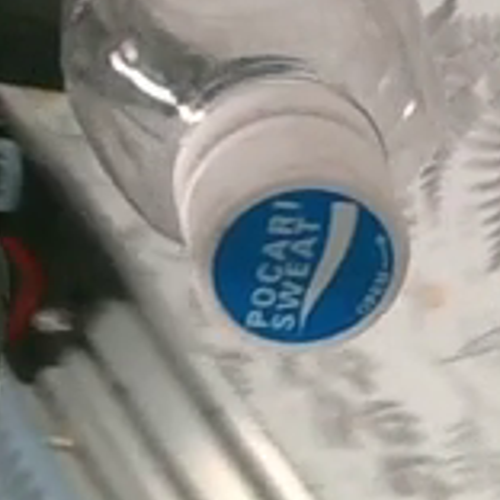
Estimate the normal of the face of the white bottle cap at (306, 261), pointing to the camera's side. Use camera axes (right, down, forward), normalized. x=0.09, y=0.50, z=-0.86
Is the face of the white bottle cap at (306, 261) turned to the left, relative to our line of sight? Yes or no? No
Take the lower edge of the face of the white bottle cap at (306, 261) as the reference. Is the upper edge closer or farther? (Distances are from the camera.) Closer
